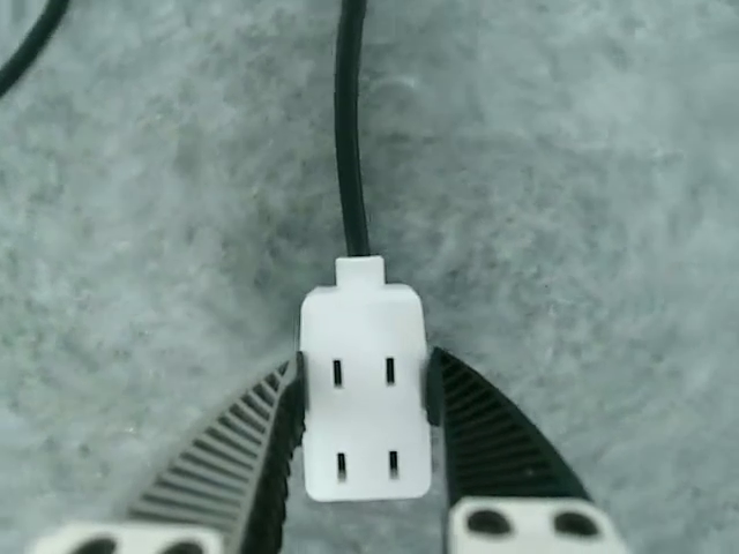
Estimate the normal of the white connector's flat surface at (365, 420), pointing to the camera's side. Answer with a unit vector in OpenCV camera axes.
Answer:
x=0.00, y=0.08, z=-1.00
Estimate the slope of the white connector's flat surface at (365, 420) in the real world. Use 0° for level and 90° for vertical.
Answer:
3 degrees
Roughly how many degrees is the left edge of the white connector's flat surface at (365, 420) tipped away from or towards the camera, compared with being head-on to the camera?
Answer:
away by 1 degree
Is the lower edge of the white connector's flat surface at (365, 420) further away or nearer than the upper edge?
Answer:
further away
